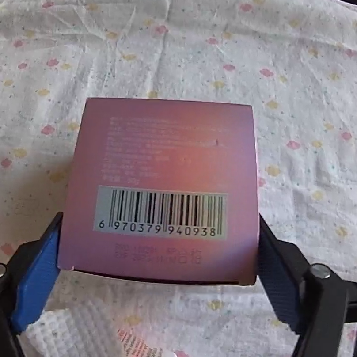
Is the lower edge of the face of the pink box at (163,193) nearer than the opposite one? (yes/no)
Yes.

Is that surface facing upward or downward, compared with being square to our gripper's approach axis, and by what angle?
Upward by 38 degrees.

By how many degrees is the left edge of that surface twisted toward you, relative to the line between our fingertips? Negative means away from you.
-2

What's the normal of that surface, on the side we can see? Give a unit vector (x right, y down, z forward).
[0.04, -0.28, -0.96]

